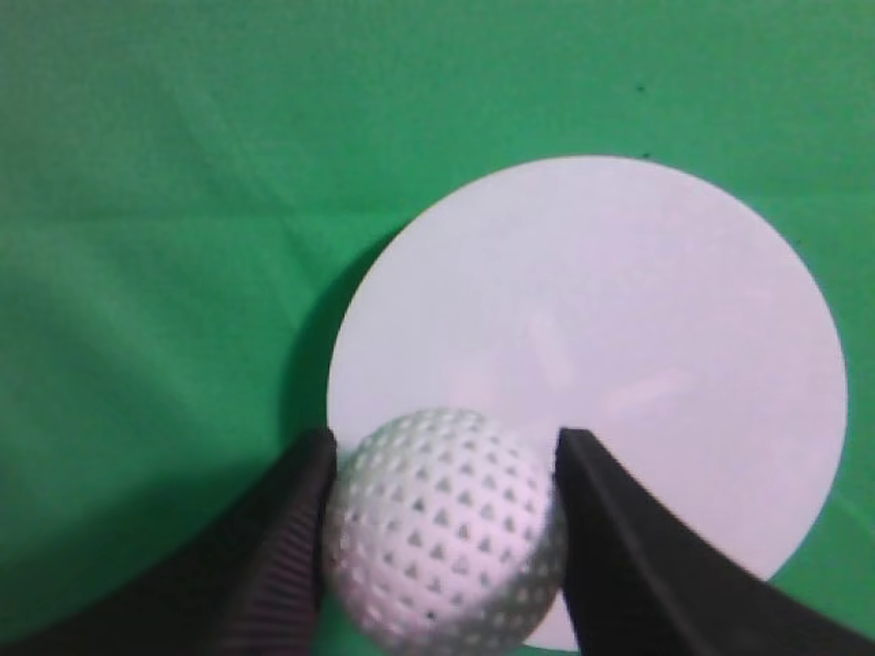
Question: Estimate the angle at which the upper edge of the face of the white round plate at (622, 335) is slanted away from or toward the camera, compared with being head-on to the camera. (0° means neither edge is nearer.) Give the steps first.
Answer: Normal (right, down, forward): x=-0.13, y=0.18, z=-0.97
Result: Toward by 11°

